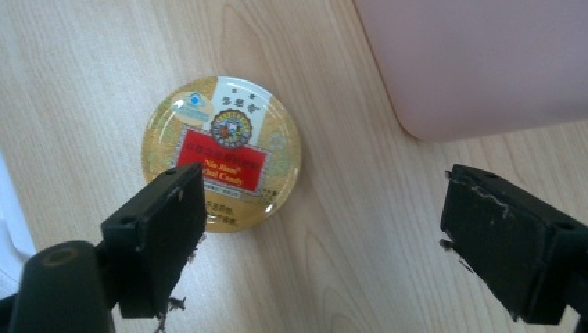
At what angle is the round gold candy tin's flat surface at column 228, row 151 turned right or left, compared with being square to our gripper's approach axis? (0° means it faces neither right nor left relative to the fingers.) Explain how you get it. Normal (right, down, forward): [0.11, -0.05, -0.99]
Fingers: [-0.01, -0.31, 0.95]
Result: right by 6°
